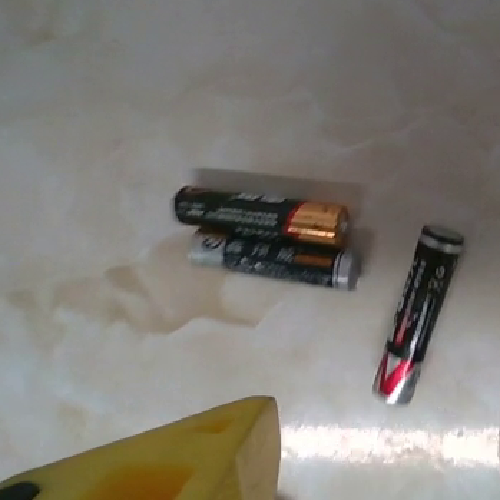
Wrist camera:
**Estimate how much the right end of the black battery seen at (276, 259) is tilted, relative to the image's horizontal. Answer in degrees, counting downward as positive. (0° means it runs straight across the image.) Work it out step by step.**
Ends: right (358, 273); left (190, 245)
Result: 10

